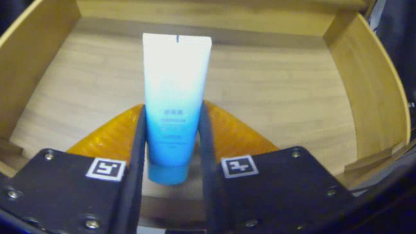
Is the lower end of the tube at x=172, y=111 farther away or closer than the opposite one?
farther away
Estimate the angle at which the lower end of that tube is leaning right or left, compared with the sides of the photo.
left by 5 degrees
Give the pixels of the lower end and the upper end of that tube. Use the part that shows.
x=165, y=185 and x=178, y=34
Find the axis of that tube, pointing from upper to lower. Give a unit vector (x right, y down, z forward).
x=-0.12, y=0.85, z=0.52
